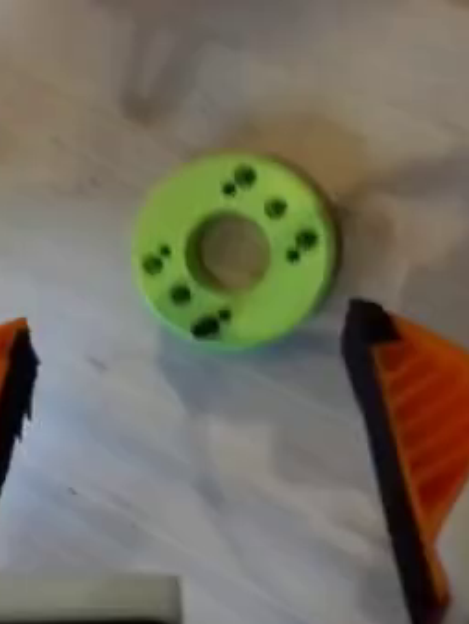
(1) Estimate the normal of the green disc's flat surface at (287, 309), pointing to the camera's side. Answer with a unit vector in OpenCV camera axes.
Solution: (-0.22, 0.07, -0.97)
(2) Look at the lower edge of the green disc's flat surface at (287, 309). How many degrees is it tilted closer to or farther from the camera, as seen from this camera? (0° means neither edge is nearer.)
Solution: Farther by 4°
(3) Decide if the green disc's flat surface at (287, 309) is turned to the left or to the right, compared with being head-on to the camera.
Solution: Left
